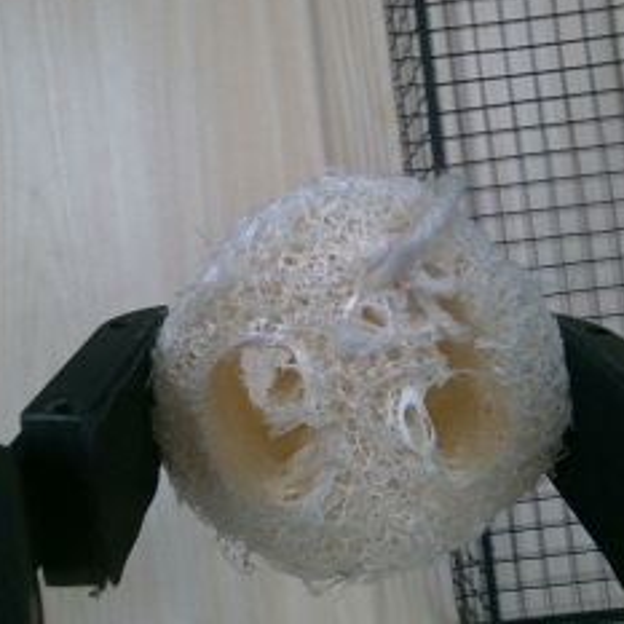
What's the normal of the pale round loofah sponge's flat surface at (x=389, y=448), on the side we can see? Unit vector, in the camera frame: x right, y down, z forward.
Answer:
[0.04, 0.20, -0.98]
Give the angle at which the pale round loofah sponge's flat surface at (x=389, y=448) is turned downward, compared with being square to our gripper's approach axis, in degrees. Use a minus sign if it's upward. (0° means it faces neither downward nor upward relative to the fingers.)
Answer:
-7
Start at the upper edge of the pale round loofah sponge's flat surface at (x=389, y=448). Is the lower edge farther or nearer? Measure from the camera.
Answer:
farther
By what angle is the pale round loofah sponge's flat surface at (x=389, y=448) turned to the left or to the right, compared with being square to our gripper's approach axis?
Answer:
0°
